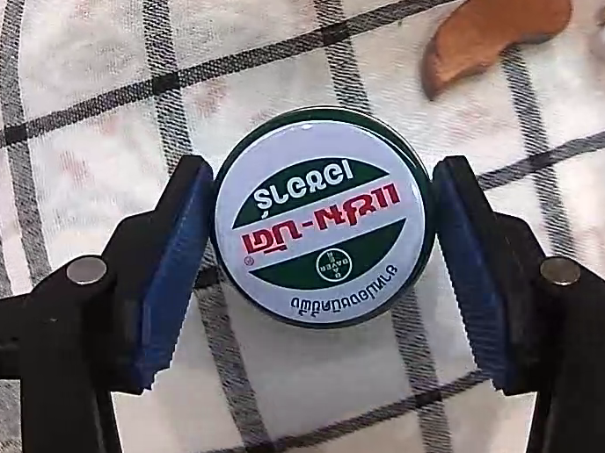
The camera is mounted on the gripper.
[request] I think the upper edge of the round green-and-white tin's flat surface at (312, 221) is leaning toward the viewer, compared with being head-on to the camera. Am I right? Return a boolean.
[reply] true
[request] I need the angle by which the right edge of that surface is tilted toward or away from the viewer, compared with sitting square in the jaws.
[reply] toward by 6 deg
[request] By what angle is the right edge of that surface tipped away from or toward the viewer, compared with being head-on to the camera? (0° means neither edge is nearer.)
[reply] toward by 6 deg
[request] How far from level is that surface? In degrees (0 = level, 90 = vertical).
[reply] 10 deg
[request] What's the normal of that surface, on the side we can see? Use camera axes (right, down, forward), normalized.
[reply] (-0.12, 0.16, -0.98)
